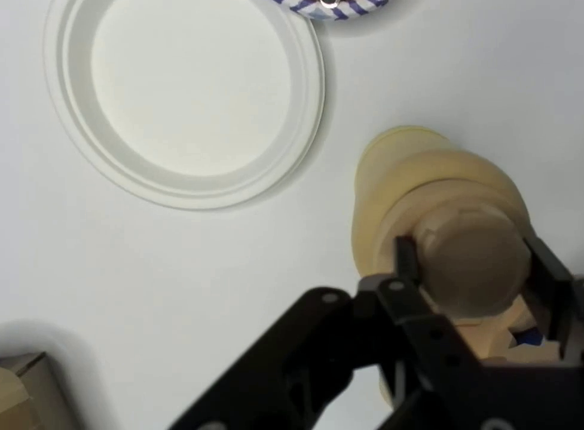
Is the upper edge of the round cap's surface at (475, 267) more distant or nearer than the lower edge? Nearer.
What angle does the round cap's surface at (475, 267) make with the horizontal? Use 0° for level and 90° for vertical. 4°.
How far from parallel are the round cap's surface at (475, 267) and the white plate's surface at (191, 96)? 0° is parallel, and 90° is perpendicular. 4°.
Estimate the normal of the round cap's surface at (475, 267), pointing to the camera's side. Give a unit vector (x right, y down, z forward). [-0.20, 0.19, -0.96]
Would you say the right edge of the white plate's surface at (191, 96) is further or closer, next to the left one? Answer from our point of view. Closer.
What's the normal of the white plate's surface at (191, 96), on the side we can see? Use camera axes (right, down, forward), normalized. [-0.17, 0.25, -0.95]
